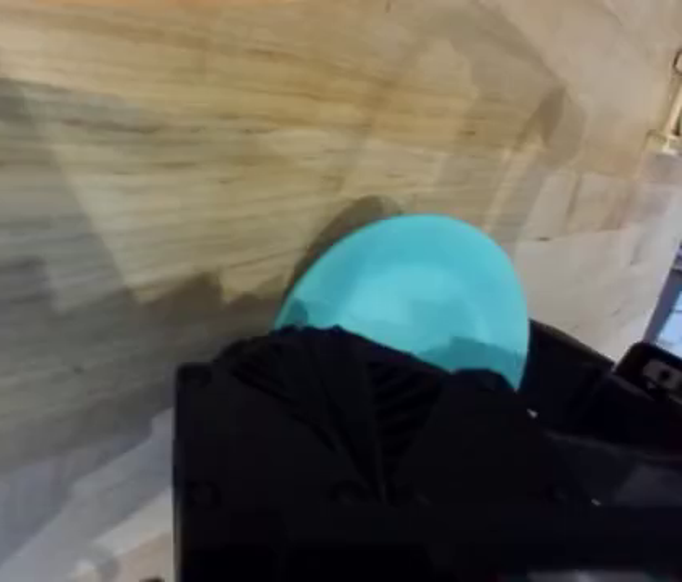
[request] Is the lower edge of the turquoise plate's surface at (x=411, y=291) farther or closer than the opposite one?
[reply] farther
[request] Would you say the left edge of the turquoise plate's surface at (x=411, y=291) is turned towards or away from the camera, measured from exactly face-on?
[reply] towards
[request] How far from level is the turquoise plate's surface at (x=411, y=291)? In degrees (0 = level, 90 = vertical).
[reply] 27°
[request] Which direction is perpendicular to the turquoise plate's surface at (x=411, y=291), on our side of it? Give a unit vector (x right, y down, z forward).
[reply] (0.52, 0.26, -0.81)
